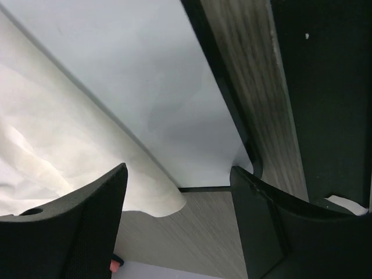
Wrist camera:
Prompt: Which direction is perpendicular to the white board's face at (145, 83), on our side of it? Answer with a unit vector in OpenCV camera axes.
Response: x=-0.27, y=0.70, z=-0.67

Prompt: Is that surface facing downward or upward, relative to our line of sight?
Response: down

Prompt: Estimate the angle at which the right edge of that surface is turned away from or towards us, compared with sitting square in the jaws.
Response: towards by 16°

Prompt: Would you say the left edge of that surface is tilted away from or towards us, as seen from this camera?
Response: away

